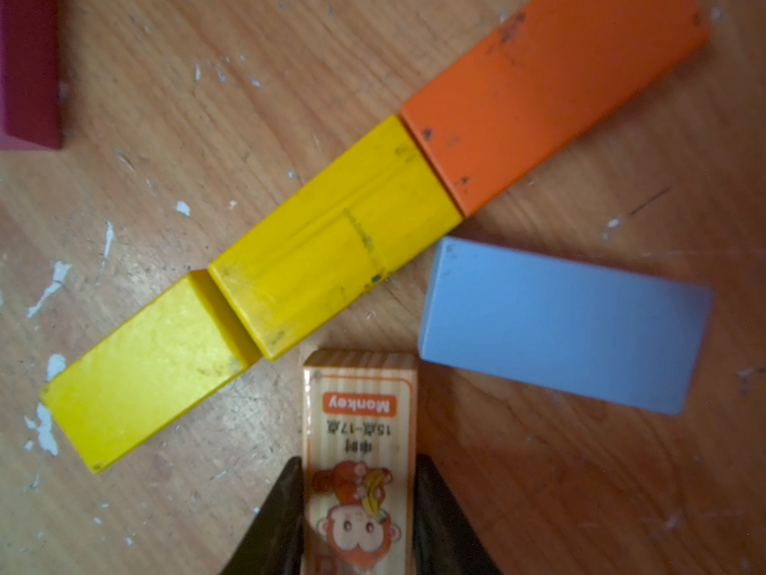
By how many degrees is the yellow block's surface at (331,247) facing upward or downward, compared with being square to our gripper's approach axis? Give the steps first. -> Normal (right, down, forward): x=-0.01, y=0.12, z=-0.99
Fingers: x=-0.05, y=-0.45, z=0.89
Result: Upward by 19 deg
